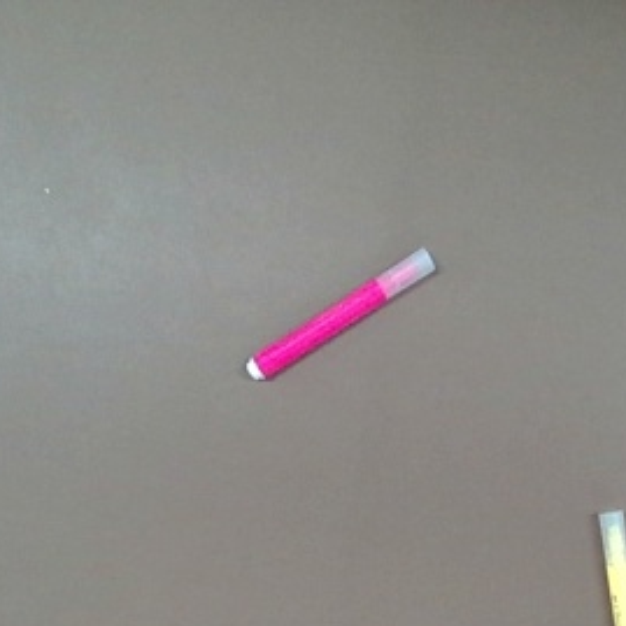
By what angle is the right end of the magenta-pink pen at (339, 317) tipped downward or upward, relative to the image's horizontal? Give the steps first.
Ends: right (432, 257); left (249, 375)
Result: 33° upward
